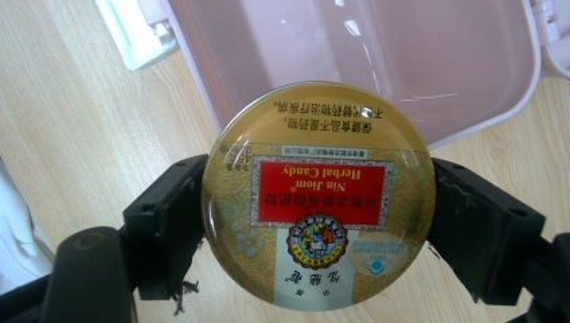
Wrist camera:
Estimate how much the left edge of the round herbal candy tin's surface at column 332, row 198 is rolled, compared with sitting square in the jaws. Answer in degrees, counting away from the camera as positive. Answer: -2
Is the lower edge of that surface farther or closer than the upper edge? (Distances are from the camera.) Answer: farther
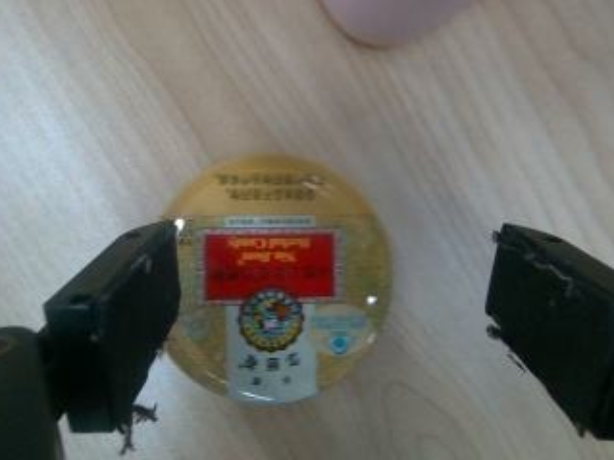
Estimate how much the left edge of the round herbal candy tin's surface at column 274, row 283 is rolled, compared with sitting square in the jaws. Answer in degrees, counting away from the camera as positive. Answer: -5
